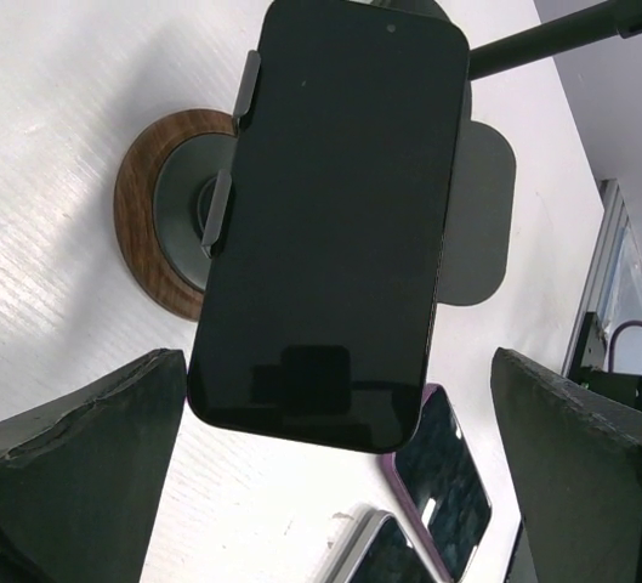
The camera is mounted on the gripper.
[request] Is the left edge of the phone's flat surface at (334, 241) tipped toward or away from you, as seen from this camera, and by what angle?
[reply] toward me by 4 degrees
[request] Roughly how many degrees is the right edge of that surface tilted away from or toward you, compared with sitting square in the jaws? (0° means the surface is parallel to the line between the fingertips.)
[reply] away from me by 5 degrees
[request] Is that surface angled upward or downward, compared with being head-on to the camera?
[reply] upward
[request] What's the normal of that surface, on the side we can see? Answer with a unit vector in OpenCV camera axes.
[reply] [0.04, -0.21, -0.98]
